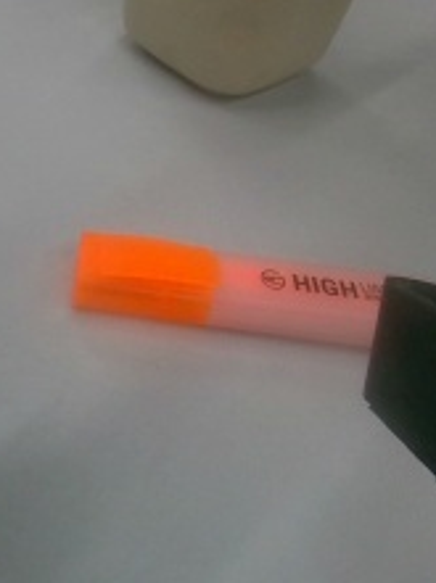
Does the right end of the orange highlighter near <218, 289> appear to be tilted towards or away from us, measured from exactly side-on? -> away
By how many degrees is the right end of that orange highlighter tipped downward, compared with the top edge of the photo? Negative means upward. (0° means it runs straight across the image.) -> 9
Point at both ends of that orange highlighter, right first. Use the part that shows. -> <378, 314> and <76, 267>
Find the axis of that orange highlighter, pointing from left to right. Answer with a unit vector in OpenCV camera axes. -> (0.95, 0.15, 0.26)
